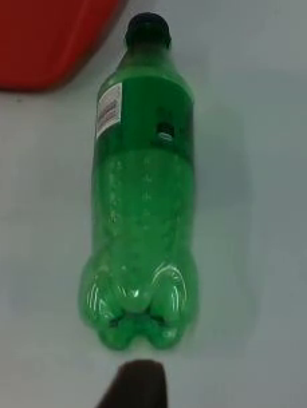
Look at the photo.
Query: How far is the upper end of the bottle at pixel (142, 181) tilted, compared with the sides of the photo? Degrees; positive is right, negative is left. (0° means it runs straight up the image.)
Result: 0
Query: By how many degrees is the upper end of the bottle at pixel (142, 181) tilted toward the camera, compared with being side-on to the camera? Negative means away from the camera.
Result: -38
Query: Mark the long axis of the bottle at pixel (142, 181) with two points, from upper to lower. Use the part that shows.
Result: (143, 13) and (141, 348)
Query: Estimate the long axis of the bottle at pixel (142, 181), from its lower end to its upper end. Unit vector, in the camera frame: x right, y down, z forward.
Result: (0.00, -0.82, 0.57)
